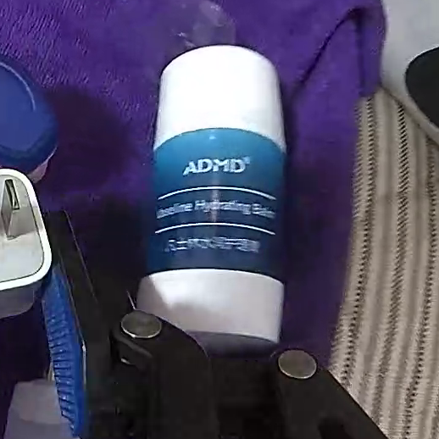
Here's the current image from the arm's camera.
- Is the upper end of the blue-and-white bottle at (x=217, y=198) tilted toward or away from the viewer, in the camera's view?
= away
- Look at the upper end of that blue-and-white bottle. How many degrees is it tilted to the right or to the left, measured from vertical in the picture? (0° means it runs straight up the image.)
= right by 6°
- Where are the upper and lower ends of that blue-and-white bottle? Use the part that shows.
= (x=225, y=44) and (x=195, y=350)
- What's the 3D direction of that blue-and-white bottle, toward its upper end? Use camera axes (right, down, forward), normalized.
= [0.08, -0.93, 0.35]
